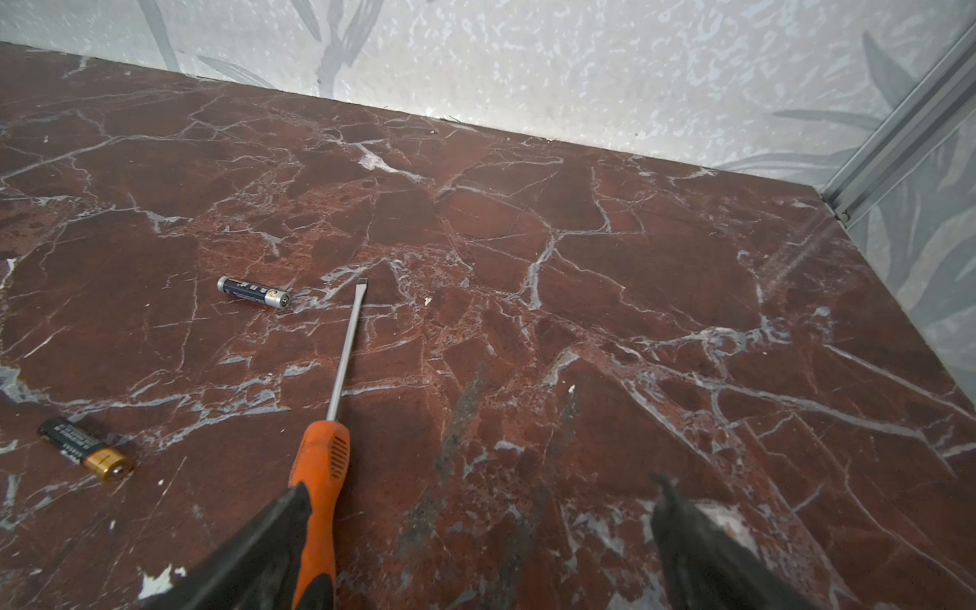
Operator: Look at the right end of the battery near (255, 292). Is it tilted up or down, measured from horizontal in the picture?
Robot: down
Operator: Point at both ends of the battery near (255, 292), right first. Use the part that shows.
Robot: (289, 302) and (217, 282)
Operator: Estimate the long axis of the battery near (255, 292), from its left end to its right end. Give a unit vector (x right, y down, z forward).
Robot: x=0.97, y=0.24, z=-0.06
